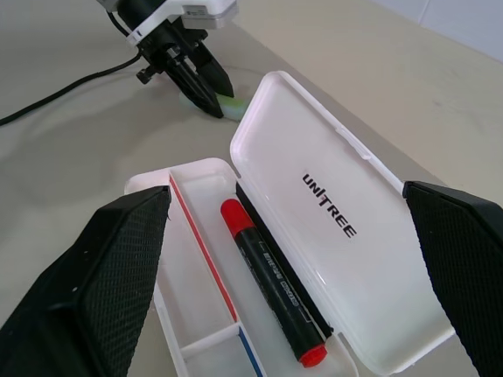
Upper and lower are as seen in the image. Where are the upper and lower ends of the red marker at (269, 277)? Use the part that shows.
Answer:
(226, 201) and (319, 363)
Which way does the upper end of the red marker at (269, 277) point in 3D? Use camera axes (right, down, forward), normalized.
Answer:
[-0.45, -0.69, 0.57]
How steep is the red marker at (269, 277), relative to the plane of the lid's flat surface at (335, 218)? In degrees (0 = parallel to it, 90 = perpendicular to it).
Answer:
2 degrees
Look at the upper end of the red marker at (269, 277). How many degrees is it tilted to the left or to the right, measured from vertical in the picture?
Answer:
30 degrees left
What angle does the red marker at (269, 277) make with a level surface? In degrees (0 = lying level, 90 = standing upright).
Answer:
1 degree
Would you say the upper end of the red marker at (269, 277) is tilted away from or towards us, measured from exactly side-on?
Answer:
away
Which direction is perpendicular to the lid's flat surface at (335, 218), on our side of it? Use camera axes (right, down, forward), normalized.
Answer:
[-0.77, 0.03, -0.64]
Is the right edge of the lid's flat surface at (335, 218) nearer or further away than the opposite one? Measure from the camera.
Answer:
nearer
